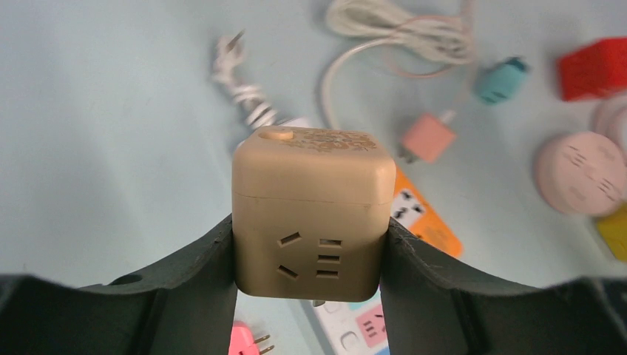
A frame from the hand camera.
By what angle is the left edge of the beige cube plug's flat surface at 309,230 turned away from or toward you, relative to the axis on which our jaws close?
away by 1°

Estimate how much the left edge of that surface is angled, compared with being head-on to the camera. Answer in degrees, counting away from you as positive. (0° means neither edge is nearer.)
3

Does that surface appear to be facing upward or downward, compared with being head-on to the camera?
down

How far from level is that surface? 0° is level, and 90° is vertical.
25°

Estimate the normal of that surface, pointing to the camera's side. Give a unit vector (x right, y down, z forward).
[-0.03, 0.32, -0.95]

